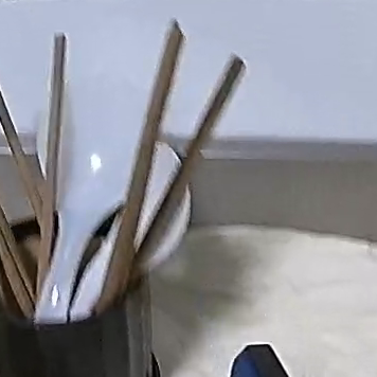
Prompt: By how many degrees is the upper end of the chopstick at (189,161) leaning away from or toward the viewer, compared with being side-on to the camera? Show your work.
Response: Ends: upper (239,57); lower (138,264)
Axis, lower to upper (right, down, forward): [0.44, -0.88, -0.17]
Result: 8° toward the viewer.

